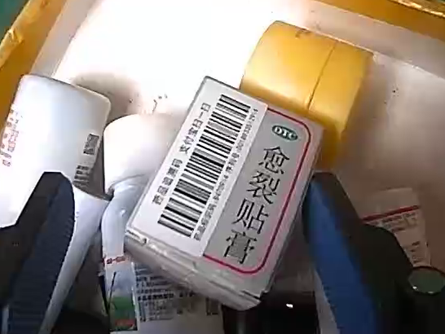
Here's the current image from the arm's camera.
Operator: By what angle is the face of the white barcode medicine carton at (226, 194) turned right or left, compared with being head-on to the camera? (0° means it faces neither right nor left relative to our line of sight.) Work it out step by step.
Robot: Normal (right, down, forward): x=0.11, y=-0.25, z=-0.96
Result: right by 7°
